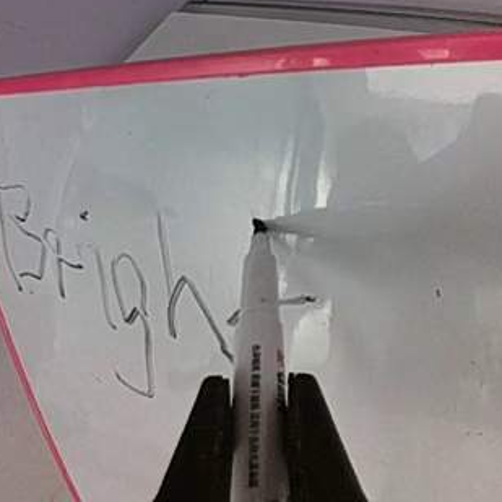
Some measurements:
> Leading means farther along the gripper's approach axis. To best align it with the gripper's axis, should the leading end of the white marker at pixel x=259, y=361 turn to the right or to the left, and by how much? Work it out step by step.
Ends: upper x=262, y=221; lower x=257, y=501
Axis, lower to upper (right, down, forward): (0.03, -0.45, 0.89)
Fingers: (0.01, -0.65, 0.76)
Result: turn it left by 1°
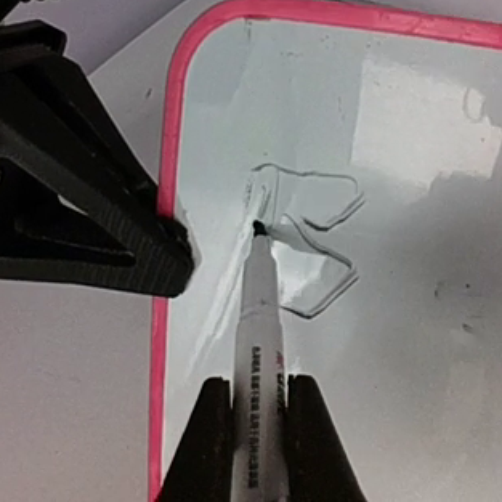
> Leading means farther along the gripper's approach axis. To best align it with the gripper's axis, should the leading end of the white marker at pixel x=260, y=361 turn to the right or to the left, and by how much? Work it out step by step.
Ends: upper x=261, y=222; lower x=258, y=501
Axis, lower to upper (right, down, forward): (0.02, -0.55, 0.84)
Fingers: (0.01, -0.64, 0.76)
Result: 0°
